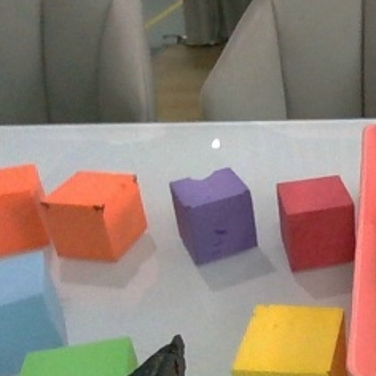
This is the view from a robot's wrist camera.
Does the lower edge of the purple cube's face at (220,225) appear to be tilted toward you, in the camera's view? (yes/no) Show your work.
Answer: Normal (right, down, forward): [0.28, 0.42, -0.87]
Result: no
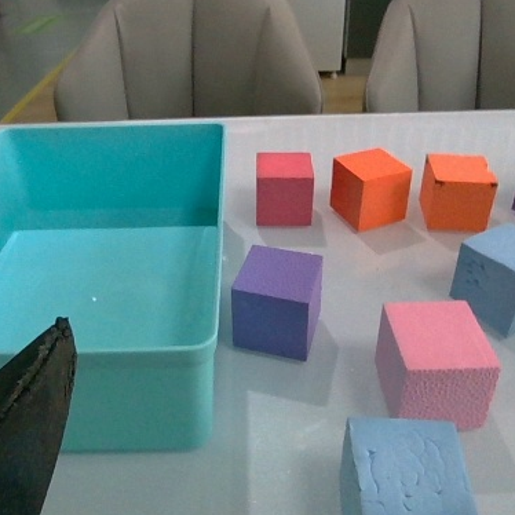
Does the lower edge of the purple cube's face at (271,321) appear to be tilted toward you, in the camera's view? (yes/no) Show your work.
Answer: Normal (right, down, forward): [-0.25, 0.60, -0.76]
Result: no
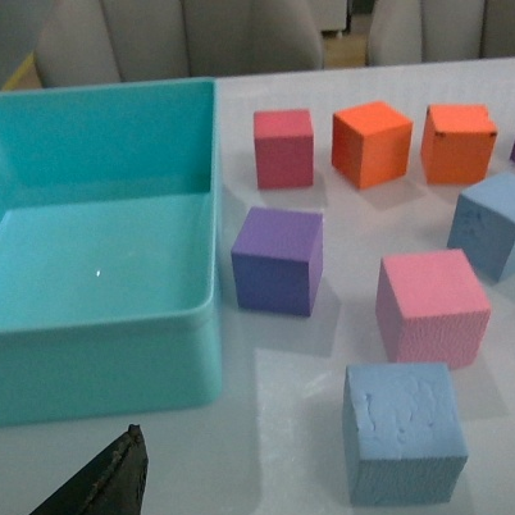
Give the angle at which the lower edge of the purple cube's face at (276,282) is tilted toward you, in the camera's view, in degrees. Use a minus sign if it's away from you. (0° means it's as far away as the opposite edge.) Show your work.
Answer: Normal (right, down, forward): [-0.24, 0.66, -0.71]
Result: -46
